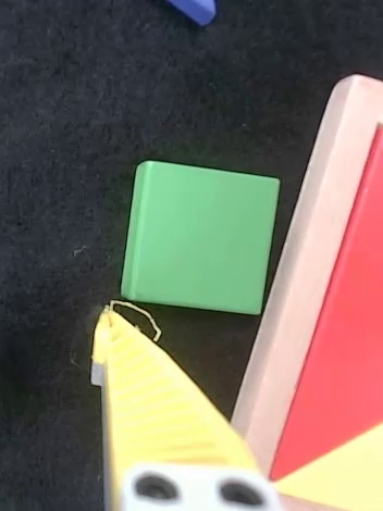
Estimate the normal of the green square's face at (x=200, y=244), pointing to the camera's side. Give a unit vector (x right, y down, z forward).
(0.37, 0.04, -0.93)
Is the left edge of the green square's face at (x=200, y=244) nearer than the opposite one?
yes
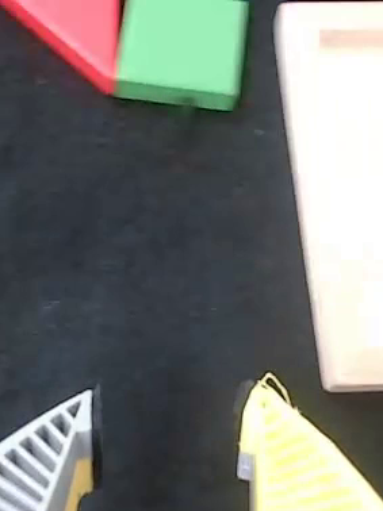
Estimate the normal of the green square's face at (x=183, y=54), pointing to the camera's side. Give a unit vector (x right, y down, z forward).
(0.14, -0.37, -0.92)
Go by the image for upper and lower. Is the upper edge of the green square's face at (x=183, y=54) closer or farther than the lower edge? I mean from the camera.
farther
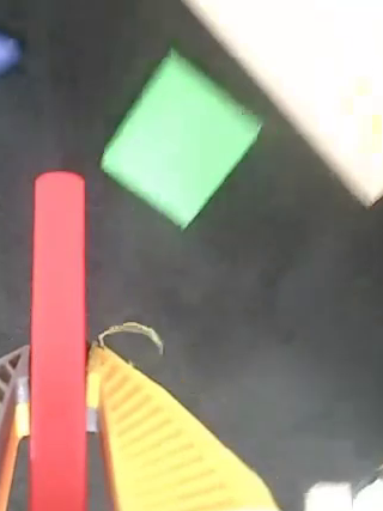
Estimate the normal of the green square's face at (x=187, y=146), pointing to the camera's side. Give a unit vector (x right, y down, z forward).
(0.19, 0.41, -0.89)
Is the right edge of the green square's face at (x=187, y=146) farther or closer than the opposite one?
farther
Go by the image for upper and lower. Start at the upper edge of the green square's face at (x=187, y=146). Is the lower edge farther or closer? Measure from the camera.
farther
